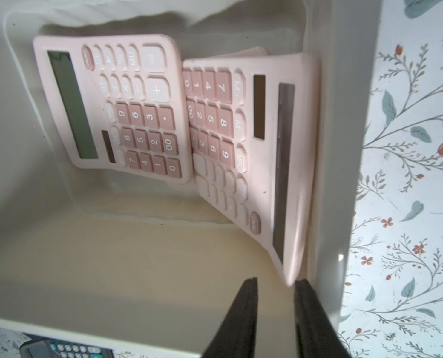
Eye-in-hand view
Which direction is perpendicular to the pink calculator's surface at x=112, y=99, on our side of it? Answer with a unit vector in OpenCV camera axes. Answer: [-0.43, 0.37, -0.82]
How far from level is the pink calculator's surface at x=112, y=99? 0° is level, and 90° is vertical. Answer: 3 degrees.
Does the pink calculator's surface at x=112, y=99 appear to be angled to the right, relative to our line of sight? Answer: No.
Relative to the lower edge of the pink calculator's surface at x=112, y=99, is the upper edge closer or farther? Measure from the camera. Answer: Closer.
